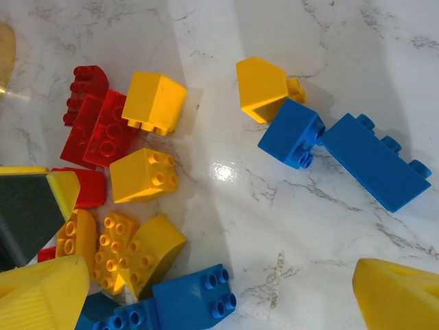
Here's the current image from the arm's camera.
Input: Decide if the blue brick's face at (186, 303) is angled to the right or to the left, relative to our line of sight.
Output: left
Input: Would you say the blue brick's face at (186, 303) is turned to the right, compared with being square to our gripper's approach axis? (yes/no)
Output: no
